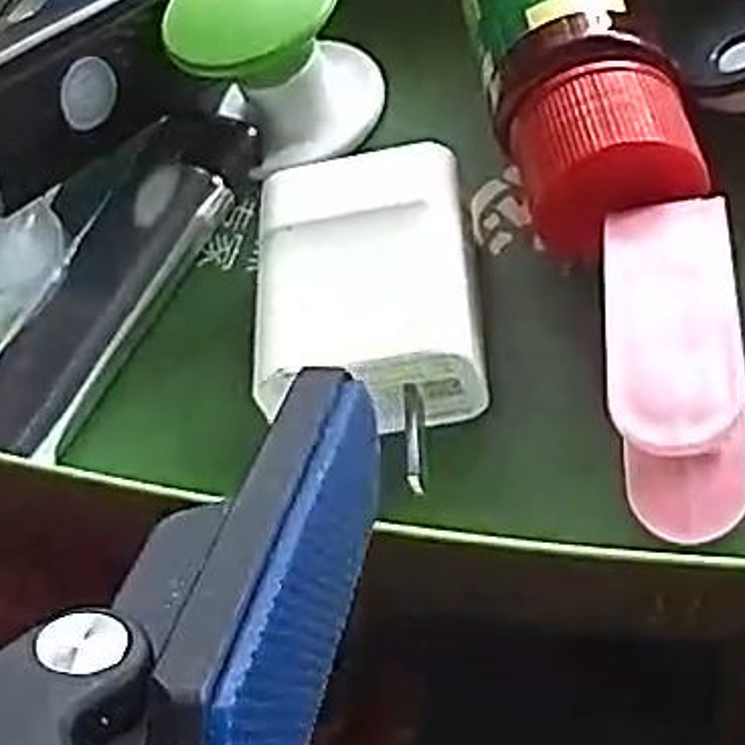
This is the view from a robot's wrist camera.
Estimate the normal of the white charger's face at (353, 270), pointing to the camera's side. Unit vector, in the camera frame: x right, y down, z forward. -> x=-0.27, y=-0.48, z=-0.83
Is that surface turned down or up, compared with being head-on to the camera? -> up
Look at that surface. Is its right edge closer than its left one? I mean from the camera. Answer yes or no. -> yes
